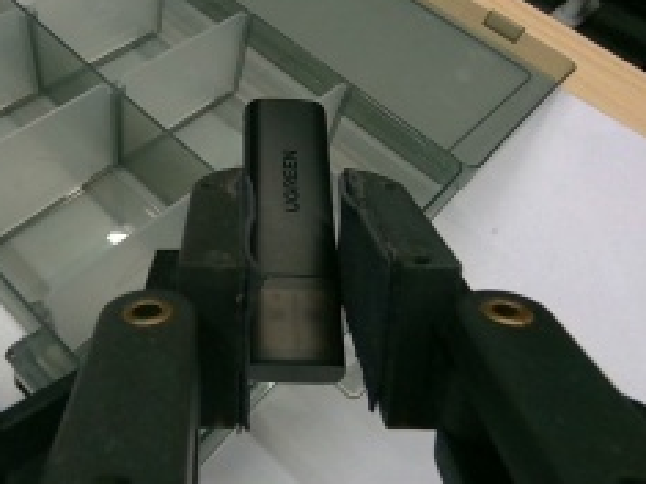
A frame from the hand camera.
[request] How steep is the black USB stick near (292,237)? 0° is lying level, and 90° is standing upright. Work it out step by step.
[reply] Ends: lower (297,382); upper (287,98)
Axis, upper to lower (right, down, forward): x=0.05, y=0.89, z=-0.45
Up: x=0.25, y=-0.52, z=-0.81
Result: 5°.
